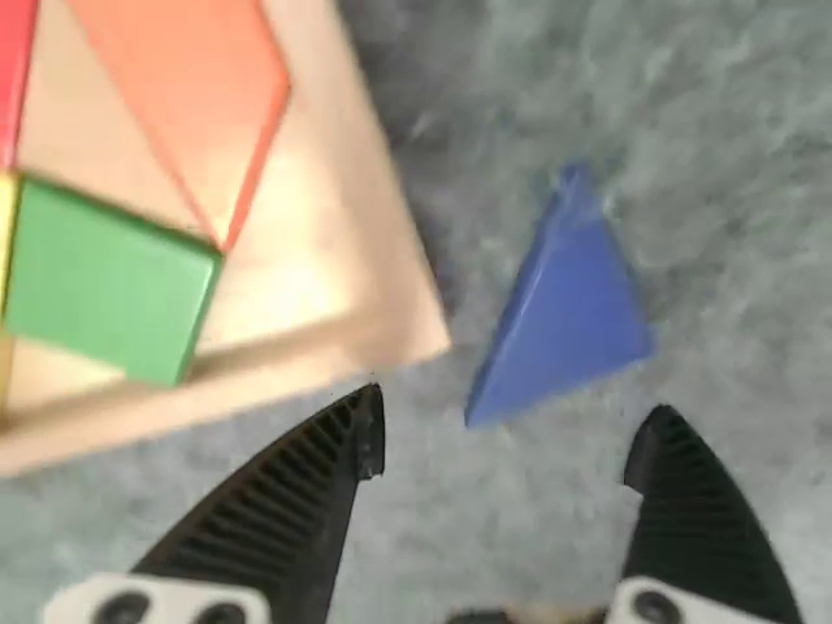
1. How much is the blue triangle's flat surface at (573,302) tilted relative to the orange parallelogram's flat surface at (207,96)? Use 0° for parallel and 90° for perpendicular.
5°
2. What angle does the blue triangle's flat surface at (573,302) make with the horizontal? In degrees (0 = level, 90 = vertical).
4°
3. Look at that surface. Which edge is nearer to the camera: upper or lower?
the upper edge
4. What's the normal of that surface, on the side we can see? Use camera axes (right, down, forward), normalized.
x=0.05, y=0.53, z=-0.85
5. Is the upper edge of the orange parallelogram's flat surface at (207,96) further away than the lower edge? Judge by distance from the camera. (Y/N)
N
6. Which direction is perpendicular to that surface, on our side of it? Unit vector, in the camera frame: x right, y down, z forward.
x=0.05, y=0.60, z=-0.80
